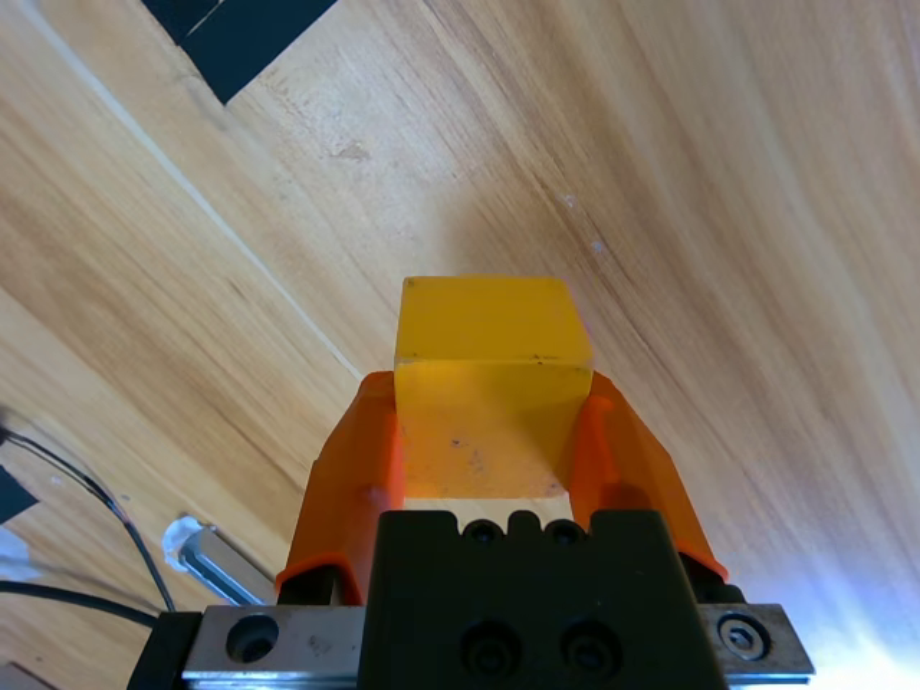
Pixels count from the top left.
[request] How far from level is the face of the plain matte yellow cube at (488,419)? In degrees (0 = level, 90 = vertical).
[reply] 7°
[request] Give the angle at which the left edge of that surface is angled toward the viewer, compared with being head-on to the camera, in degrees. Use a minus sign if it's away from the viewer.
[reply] 3
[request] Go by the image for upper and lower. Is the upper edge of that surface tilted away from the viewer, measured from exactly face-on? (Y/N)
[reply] N
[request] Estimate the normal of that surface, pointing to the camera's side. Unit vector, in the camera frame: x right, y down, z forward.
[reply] x=0.00, y=0.54, z=-0.84
